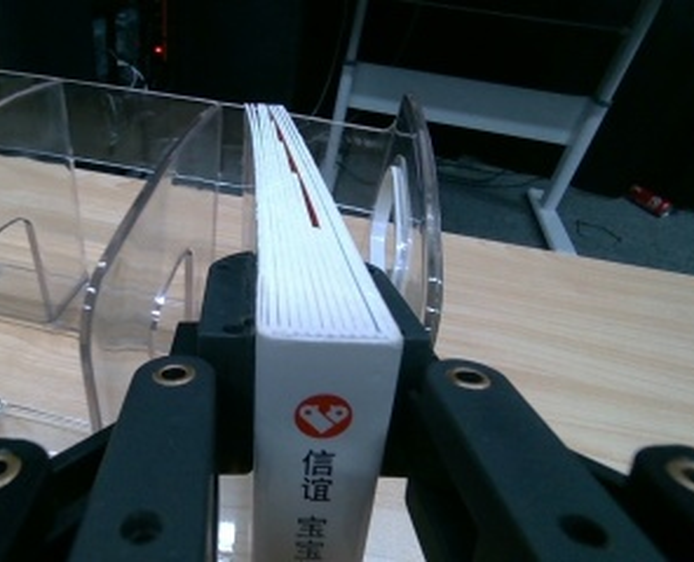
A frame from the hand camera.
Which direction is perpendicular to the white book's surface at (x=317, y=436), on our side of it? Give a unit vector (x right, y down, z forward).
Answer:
[0.20, 0.37, -0.91]
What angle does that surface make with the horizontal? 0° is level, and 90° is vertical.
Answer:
72 degrees
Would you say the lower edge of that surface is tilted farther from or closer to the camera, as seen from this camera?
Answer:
farther from the camera
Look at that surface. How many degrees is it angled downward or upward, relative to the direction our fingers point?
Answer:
downward by 4 degrees
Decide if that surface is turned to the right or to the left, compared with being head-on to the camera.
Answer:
to the right
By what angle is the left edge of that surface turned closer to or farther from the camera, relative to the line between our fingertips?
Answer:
closer to the camera by 1 degree
